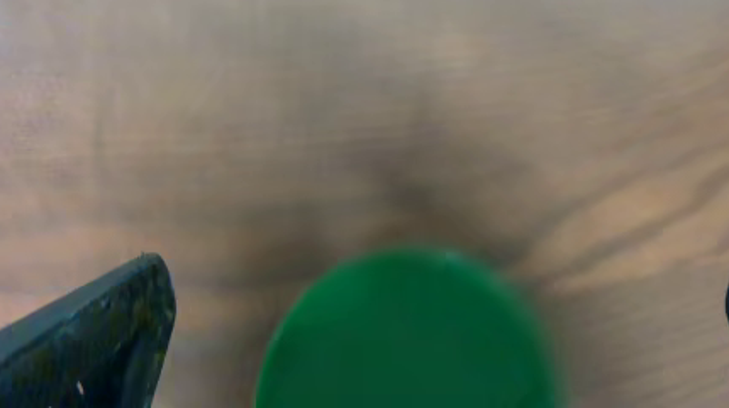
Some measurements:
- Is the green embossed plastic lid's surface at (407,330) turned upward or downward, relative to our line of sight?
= Up.
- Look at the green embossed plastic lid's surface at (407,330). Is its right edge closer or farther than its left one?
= Farther.
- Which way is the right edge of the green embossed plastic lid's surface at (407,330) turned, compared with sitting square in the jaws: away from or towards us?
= Away.
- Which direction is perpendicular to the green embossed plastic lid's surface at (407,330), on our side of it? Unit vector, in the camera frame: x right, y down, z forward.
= x=0.13, y=-0.38, z=-0.92
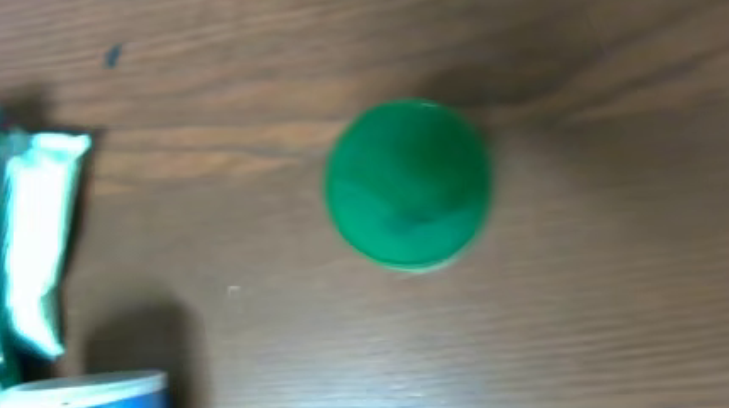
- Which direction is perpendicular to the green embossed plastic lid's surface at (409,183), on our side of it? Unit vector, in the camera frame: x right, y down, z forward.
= x=-0.14, y=-0.06, z=-0.99
